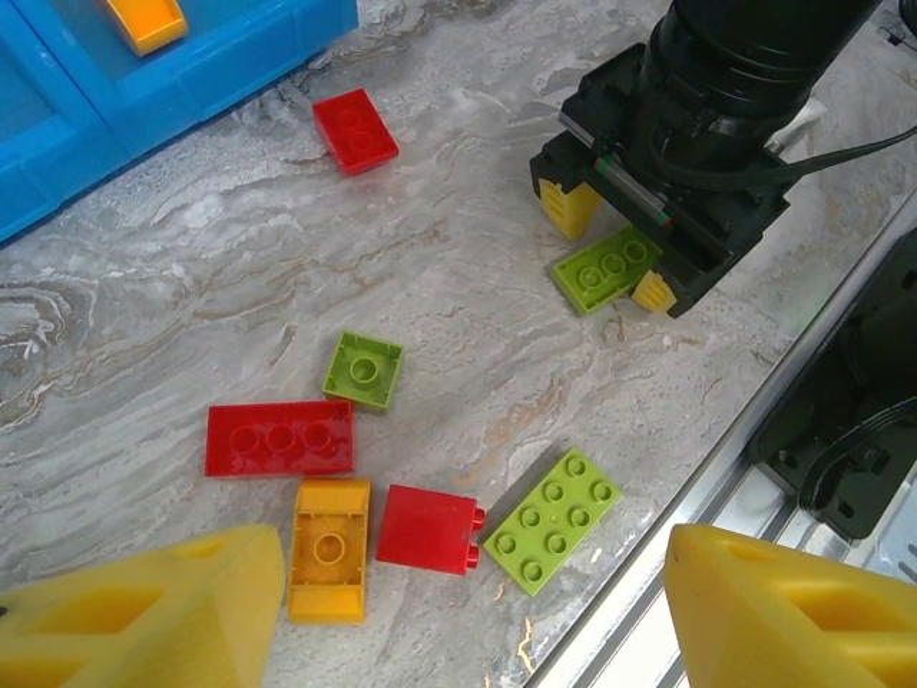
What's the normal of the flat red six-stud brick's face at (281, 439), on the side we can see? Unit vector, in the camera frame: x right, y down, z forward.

(0.12, -0.20, -0.97)

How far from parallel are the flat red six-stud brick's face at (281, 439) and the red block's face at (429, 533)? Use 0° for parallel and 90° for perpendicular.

6 degrees

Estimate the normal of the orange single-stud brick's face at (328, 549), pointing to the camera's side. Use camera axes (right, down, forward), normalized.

(-0.04, -0.36, -0.93)

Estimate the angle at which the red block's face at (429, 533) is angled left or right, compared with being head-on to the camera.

right by 1 degree

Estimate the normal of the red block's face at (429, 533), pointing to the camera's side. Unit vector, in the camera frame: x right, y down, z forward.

(0.06, -0.30, -0.95)

